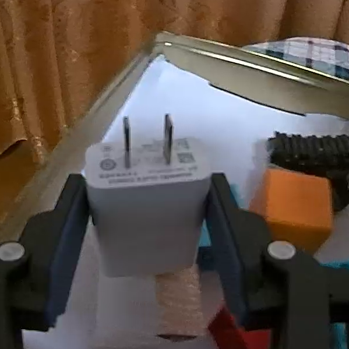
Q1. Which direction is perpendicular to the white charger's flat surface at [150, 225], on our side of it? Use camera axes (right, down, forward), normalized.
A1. (0.16, 0.66, -0.74)

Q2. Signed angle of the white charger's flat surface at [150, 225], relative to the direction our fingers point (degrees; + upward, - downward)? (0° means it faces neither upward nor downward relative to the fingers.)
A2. -13

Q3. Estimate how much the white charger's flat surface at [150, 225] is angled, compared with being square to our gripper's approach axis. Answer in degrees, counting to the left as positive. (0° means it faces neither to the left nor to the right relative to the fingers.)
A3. -5

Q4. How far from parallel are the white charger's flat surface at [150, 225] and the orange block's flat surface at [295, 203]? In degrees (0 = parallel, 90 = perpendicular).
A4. 79 deg

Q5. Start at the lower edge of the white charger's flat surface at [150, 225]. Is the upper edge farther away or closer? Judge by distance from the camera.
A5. closer

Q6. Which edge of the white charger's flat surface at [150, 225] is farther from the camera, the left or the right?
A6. right

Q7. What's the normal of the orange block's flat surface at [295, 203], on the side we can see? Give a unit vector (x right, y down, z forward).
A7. (0.10, -0.61, -0.79)

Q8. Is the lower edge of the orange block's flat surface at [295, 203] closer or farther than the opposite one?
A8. closer

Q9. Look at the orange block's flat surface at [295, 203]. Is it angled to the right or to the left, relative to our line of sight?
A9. right

